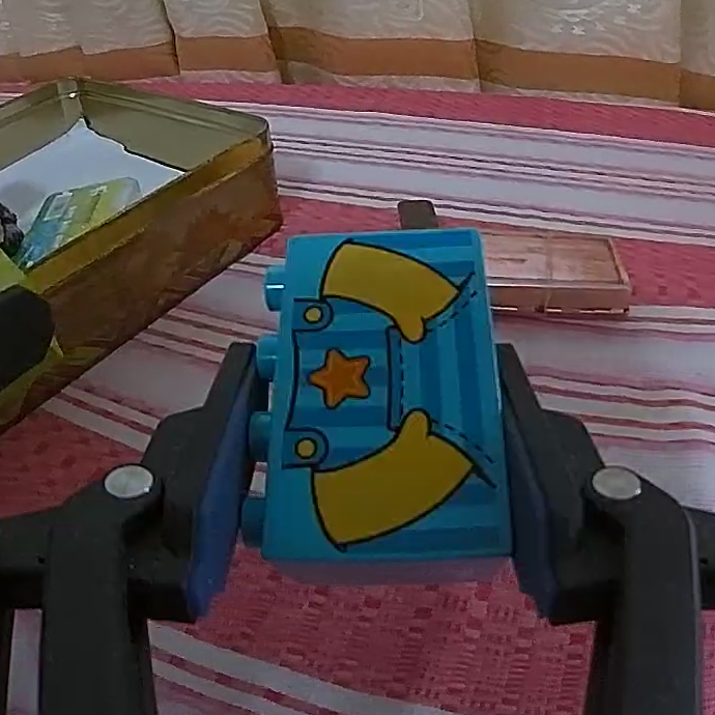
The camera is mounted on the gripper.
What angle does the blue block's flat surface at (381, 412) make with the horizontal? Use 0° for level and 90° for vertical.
19°
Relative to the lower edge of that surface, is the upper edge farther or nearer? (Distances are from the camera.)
farther
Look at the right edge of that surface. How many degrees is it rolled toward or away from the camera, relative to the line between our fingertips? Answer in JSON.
{"direction": "toward", "degrees": 5}
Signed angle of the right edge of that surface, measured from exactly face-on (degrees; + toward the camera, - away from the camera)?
4
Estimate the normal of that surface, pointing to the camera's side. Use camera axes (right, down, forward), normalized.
[-0.10, -0.45, -0.89]
